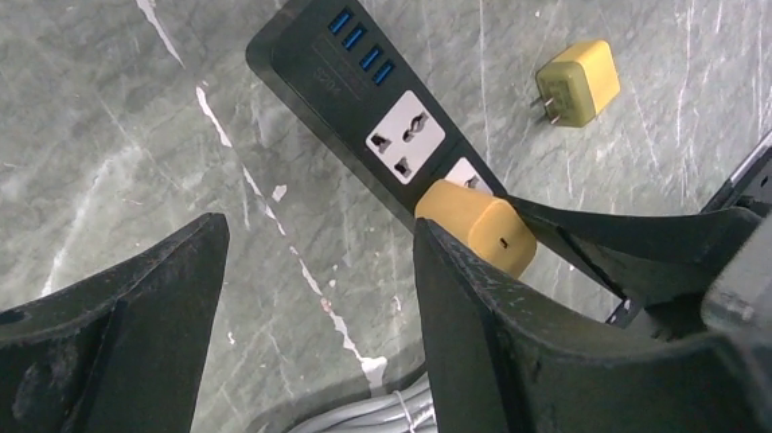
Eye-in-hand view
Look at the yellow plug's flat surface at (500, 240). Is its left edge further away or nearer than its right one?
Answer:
Nearer
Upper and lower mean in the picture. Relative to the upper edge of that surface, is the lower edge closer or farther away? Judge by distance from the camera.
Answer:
Farther away
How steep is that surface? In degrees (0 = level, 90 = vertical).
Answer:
9 degrees
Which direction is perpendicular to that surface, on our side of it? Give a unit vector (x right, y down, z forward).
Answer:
x=0.43, y=0.27, z=-0.86
